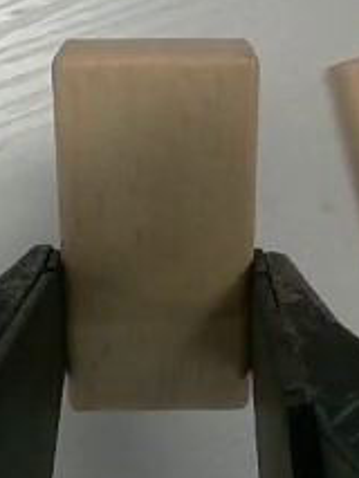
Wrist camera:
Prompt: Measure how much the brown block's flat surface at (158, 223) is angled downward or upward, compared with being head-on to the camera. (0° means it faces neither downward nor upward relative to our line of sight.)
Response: 20 degrees down

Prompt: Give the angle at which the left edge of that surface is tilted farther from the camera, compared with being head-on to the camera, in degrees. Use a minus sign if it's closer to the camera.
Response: 2

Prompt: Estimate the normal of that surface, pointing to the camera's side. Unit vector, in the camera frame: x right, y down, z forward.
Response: [0.00, 0.35, -0.94]

